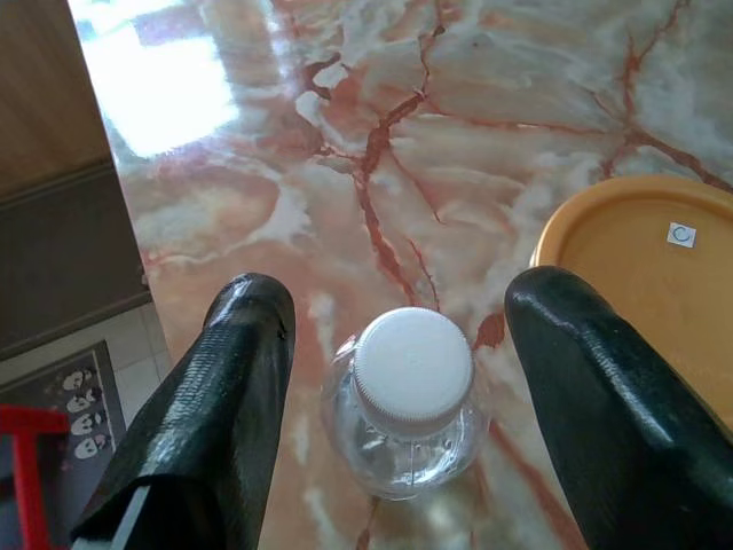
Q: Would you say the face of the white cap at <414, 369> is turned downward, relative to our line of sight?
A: No.
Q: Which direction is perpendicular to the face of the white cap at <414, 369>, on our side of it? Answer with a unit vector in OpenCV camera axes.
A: [-0.09, -0.51, -0.86]
